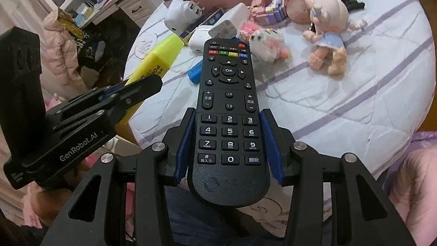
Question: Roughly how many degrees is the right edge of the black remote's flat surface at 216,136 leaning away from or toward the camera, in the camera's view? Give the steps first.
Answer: Normal (right, down, forward): (0.07, -0.50, -0.86)
Result: 4 deg away

